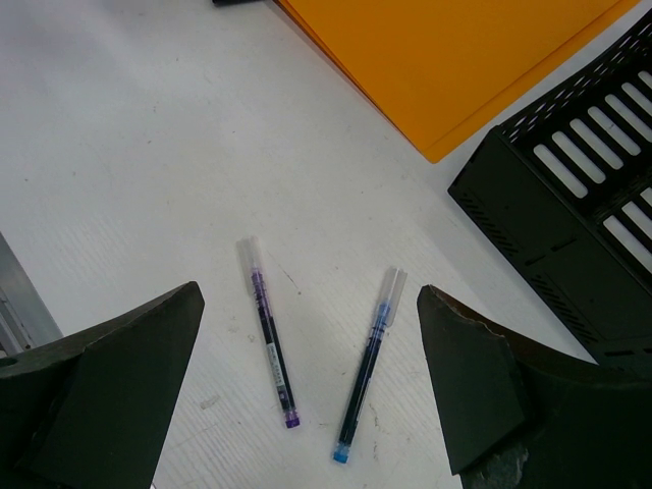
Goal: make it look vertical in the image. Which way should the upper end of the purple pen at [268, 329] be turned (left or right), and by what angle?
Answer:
Turn it right by 14 degrees.
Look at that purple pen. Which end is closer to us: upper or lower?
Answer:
Lower.
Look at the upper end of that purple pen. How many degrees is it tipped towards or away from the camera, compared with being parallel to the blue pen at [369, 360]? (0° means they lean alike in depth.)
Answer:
Away by 5 degrees.
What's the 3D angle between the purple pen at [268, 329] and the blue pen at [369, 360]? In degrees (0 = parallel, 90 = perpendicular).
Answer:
37 degrees.
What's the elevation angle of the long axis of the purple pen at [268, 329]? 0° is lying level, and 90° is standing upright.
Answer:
4 degrees.
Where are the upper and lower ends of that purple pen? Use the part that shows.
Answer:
[246, 238] and [293, 427]
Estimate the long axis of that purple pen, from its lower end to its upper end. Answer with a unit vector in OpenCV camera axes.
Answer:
(-0.29, -0.89, 0.36)
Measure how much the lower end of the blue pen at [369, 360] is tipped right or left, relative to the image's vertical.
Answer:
Left by 18 degrees.
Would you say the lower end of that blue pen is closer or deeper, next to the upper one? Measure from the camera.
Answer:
Closer.
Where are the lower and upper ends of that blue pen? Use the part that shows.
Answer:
[337, 461] and [398, 268]
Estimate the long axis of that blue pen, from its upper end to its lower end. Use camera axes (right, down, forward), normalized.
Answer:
(-0.34, 0.87, -0.36)
